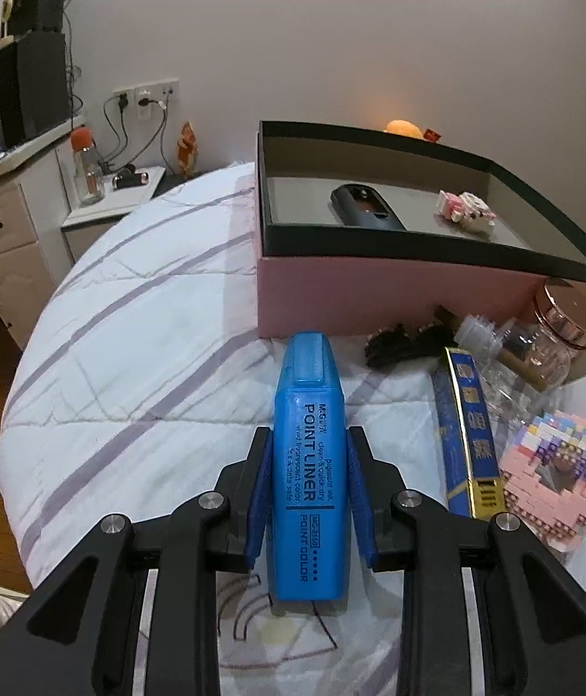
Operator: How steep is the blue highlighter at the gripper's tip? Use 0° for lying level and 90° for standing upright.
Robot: 9°
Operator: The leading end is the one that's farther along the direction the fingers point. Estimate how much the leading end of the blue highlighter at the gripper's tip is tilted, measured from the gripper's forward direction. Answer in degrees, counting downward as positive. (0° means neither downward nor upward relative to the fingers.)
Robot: -43
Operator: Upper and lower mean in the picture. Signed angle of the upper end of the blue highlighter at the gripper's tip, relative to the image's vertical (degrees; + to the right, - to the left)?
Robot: 0
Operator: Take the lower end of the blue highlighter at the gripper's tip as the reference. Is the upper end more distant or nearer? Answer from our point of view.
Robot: more distant
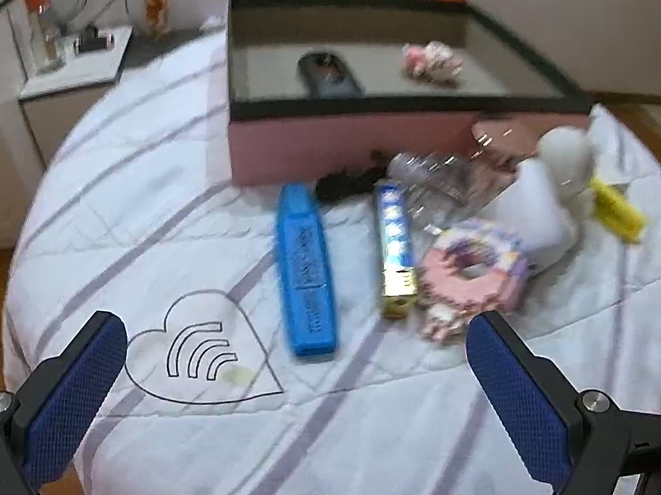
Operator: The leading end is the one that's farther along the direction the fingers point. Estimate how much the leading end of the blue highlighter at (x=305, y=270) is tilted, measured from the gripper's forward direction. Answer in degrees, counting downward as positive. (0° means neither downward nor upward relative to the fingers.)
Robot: -30
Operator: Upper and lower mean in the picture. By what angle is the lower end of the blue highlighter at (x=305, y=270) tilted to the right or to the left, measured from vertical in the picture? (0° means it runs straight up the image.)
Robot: to the right by 8°
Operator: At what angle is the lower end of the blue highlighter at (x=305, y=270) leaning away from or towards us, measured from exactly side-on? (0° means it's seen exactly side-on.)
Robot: towards us by 35°
